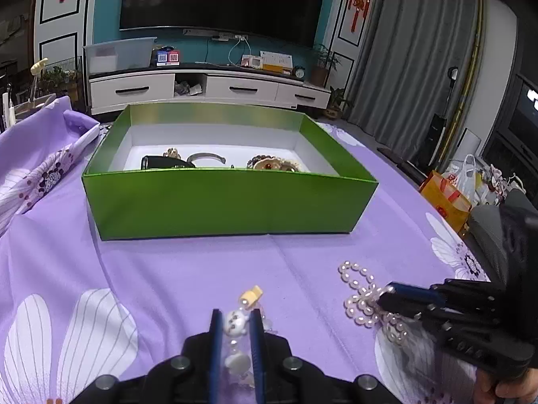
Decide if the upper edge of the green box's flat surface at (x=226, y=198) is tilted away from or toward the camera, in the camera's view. Toward.
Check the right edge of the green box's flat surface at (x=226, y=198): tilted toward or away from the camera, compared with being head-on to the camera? Away.
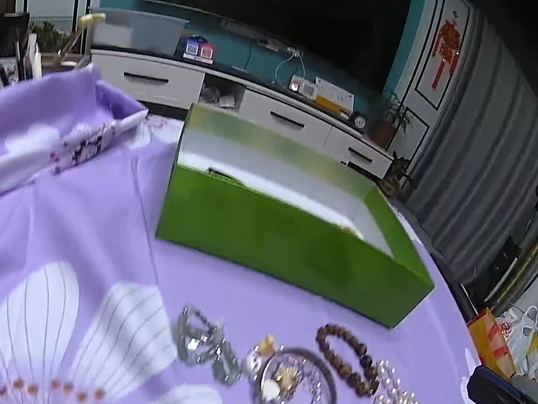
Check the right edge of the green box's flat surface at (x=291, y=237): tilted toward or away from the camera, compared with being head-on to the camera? Away.
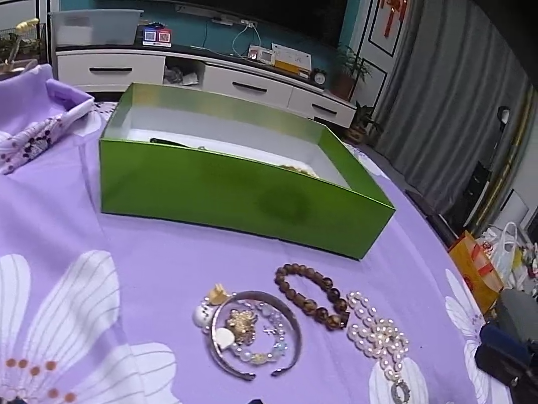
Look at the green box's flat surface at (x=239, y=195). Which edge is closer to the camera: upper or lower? Upper.
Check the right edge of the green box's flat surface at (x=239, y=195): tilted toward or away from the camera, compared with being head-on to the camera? Away.
